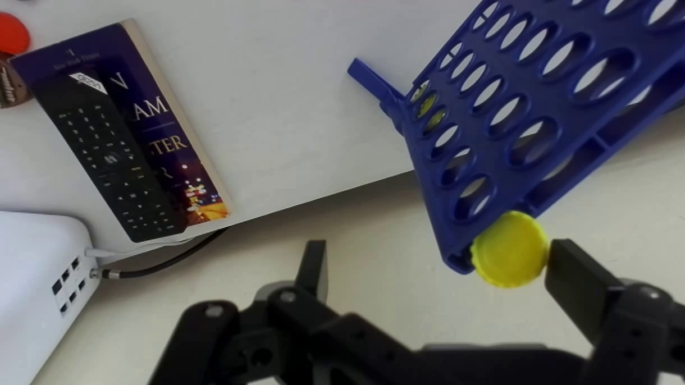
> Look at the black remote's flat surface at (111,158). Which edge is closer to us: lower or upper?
upper
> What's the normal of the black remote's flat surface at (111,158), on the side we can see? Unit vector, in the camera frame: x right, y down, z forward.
x=0.02, y=0.51, z=-0.86
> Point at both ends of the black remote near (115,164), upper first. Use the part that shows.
(58,74) and (164,242)
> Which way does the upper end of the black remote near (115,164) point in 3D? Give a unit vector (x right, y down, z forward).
x=-0.25, y=-0.83, z=-0.50
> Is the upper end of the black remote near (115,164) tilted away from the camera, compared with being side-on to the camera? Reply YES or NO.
NO
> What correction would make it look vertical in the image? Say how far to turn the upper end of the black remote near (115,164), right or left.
turn it right by 32°
